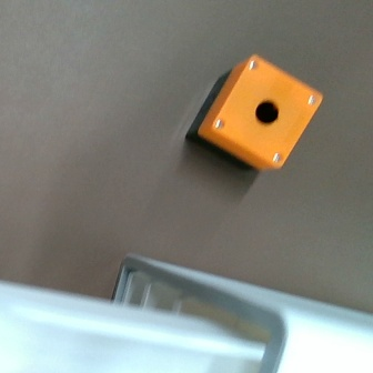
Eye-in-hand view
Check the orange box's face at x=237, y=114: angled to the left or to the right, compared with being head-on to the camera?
right

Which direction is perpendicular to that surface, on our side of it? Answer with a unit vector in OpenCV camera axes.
[0.37, -0.01, -0.93]

